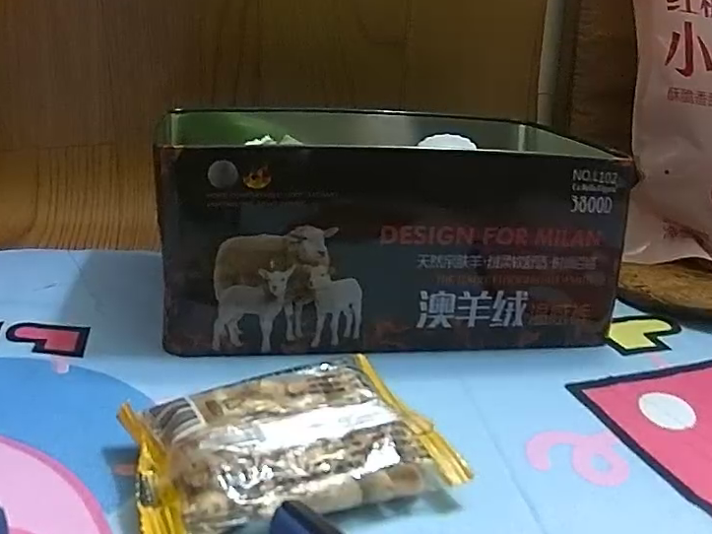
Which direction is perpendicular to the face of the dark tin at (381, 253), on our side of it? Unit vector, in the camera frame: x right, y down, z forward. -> [0.22, 0.31, -0.92]
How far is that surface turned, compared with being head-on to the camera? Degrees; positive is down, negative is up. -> 18
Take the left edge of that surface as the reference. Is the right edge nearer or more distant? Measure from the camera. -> more distant
